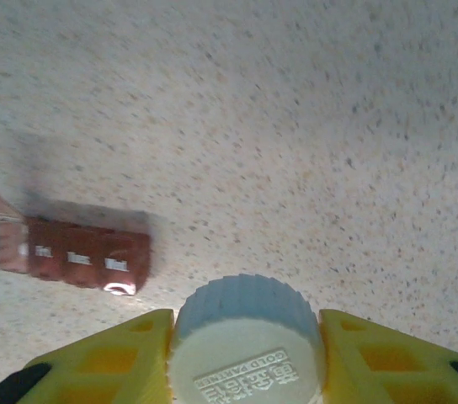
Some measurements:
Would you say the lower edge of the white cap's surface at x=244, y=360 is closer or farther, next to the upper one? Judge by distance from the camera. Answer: farther
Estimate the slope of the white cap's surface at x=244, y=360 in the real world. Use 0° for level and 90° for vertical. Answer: 16°
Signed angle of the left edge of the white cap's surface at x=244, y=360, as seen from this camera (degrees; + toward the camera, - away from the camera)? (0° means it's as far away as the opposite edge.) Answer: -1
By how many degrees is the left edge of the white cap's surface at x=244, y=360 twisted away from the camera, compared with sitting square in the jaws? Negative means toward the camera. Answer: 1
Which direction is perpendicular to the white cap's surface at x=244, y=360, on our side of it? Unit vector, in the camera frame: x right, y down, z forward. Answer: x=-0.06, y=0.31, z=-0.95
